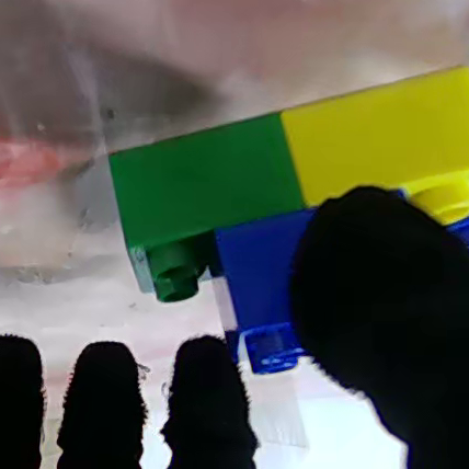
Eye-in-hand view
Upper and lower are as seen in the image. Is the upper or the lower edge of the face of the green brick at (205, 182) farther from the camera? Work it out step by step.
Normal (right, down, forward): (0.05, -0.26, -0.96)
Result: upper
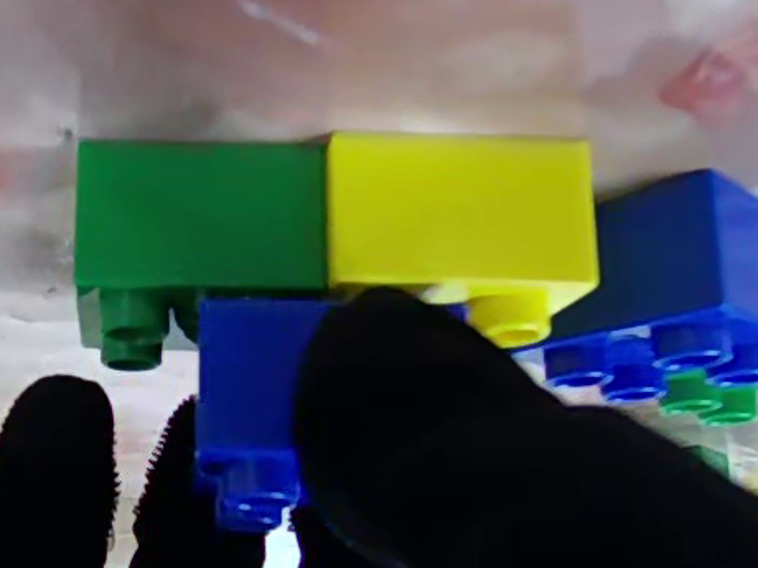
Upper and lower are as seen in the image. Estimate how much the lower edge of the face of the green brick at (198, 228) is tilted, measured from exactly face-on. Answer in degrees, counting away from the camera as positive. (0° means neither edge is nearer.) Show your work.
Normal (right, down, forward): (0.25, -0.21, -0.95)
Result: -16
